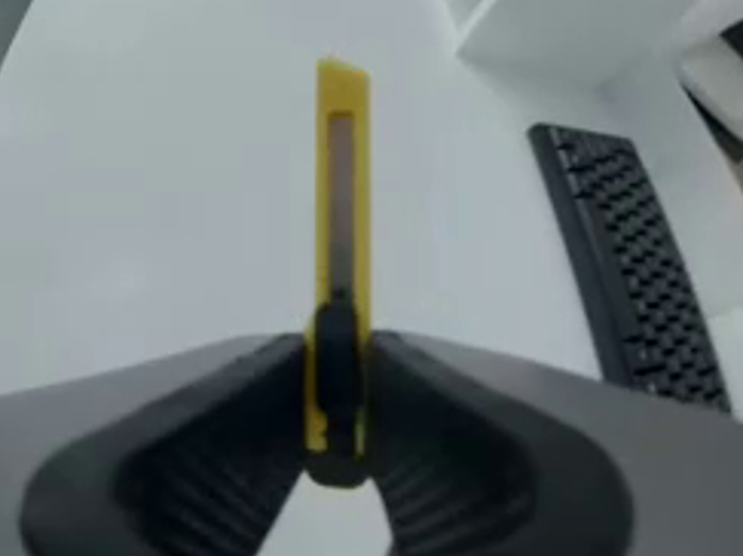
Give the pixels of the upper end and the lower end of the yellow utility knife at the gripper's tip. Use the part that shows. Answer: x=346, y=62 and x=334, y=484
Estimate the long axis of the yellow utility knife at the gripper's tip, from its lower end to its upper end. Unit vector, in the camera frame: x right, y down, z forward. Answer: [0.02, -1.00, -0.04]
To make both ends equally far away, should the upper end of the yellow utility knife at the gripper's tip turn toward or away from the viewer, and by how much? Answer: Turn it away from the viewer by 1 degree.
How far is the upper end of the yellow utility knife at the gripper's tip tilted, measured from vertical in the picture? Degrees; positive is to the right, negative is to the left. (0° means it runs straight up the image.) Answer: 2
